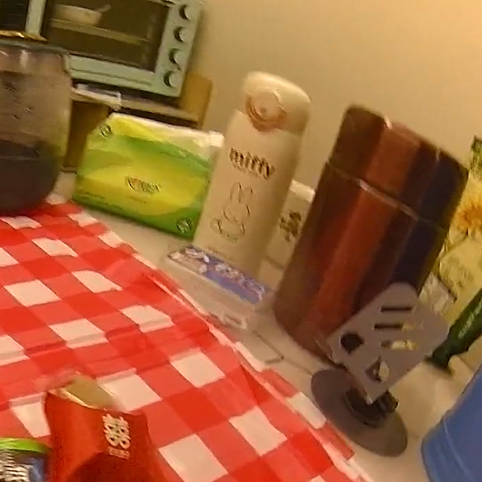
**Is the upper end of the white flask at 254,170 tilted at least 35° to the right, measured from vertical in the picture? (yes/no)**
No.

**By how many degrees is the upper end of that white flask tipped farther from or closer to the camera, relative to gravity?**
0°.

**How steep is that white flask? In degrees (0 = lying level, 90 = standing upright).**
89°.

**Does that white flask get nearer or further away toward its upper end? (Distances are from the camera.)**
Nearer.

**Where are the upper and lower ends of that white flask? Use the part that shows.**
282,78 and 221,262

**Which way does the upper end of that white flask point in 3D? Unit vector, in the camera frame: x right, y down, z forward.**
x=0.36, y=-0.88, z=-0.29

